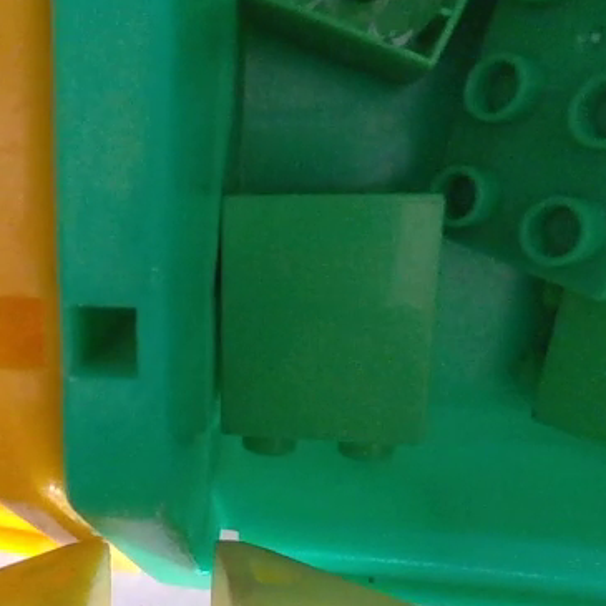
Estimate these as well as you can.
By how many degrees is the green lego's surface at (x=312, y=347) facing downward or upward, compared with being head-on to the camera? downward by 18 deg
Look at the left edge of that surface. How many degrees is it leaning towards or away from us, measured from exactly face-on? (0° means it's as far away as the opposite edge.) towards us by 6 deg
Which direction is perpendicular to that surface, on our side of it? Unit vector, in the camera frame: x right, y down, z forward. [0.09, 0.24, -0.97]
